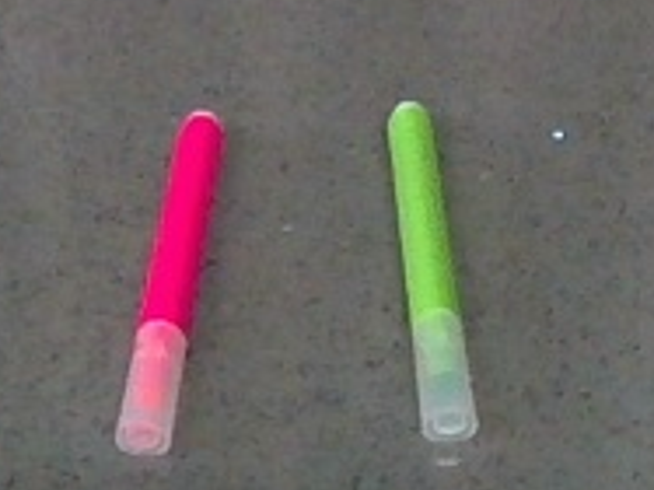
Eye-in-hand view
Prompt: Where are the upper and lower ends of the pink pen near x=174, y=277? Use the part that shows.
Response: x=205, y=110 and x=140, y=455

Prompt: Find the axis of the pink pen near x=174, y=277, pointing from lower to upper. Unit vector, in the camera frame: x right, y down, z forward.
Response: x=0.05, y=-0.72, z=0.69

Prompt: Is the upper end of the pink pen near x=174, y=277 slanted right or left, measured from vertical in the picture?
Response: right

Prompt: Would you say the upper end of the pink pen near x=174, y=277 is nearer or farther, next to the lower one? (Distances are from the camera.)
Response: farther

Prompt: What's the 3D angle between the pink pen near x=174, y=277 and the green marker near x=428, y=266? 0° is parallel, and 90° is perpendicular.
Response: 5 degrees

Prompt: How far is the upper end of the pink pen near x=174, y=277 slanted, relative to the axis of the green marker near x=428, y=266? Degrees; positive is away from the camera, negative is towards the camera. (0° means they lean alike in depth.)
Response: -1

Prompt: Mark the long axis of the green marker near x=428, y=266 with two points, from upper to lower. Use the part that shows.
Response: x=408, y=102 and x=449, y=440

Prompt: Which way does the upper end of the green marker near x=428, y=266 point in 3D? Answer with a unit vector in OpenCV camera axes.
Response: x=-0.03, y=-0.72, z=0.70

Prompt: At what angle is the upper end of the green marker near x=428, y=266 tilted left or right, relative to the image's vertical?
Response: left by 7 degrees

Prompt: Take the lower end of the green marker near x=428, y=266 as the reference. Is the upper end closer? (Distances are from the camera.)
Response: no

